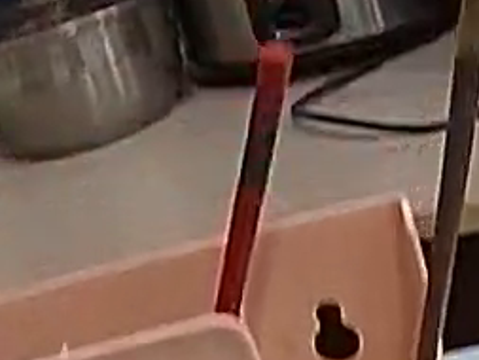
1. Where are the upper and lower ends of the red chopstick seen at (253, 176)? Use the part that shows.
(280, 39) and (225, 314)
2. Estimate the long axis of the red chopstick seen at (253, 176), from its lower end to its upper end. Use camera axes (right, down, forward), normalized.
[0.17, -0.89, -0.41]
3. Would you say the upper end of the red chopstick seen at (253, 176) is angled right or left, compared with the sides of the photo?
Right.
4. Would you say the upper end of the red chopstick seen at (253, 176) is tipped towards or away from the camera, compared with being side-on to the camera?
Towards.
